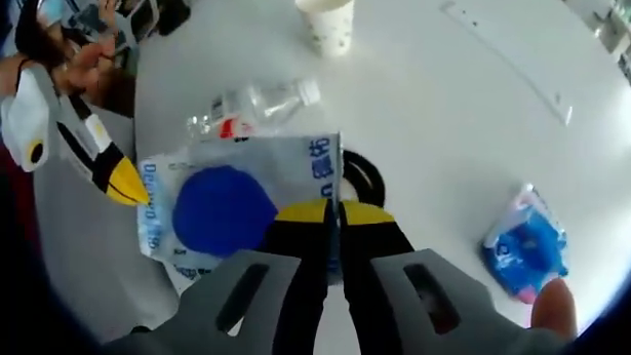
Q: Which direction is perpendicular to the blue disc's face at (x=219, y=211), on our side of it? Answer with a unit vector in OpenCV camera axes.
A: [-0.24, -0.17, -0.96]
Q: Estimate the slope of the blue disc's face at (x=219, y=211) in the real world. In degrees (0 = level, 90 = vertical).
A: 3°.
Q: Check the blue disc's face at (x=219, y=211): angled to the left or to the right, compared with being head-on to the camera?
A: Left.
